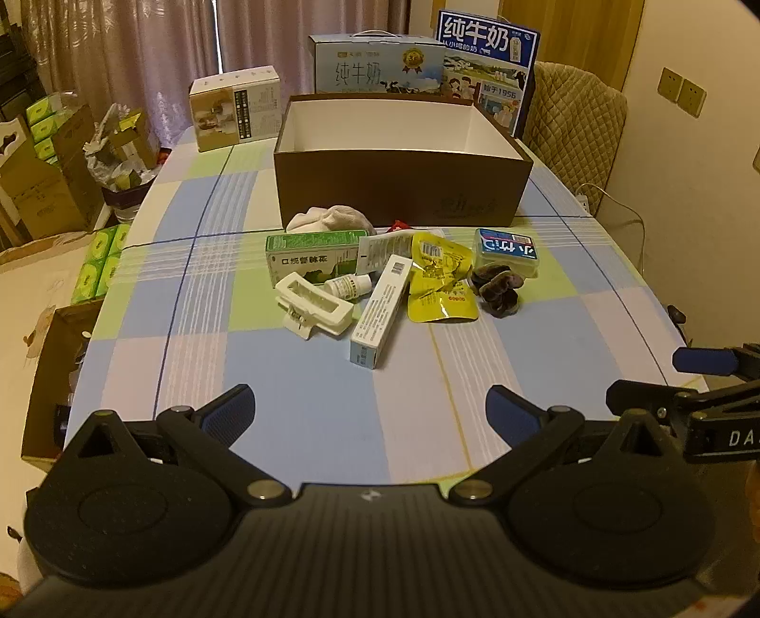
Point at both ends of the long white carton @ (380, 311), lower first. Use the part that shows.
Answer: (357, 365) and (403, 256)
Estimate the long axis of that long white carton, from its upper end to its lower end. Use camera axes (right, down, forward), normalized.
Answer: x=-0.32, y=0.74, z=-0.60
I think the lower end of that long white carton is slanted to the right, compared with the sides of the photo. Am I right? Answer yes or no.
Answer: no
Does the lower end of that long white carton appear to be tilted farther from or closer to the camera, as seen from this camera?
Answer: closer
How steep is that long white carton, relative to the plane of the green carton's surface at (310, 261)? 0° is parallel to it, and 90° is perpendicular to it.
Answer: 62°
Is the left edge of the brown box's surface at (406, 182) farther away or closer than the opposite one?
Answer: closer
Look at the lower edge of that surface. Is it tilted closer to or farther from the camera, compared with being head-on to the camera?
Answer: farther
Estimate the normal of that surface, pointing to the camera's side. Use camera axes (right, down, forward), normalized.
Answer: x=0.12, y=0.78, z=-0.61
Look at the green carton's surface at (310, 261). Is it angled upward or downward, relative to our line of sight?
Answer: down
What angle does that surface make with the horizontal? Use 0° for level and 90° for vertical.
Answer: 86°
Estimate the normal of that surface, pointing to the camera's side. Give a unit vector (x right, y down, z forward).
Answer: x=0.16, y=0.72, z=-0.67
